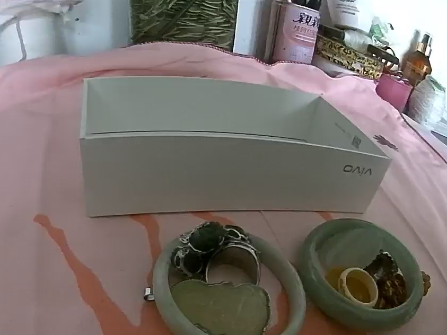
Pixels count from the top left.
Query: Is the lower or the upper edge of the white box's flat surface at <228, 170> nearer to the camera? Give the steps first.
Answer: Normal (right, down, forward): (0.30, 0.54, -0.78)
Result: Upper.
